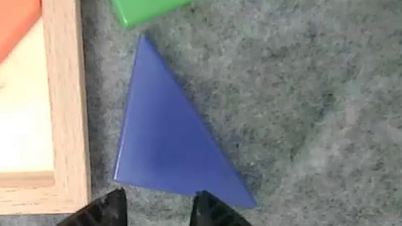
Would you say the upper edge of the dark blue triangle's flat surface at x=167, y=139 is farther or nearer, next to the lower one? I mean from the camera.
Nearer

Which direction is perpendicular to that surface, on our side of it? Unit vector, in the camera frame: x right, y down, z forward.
(0.10, 0.25, -0.96)

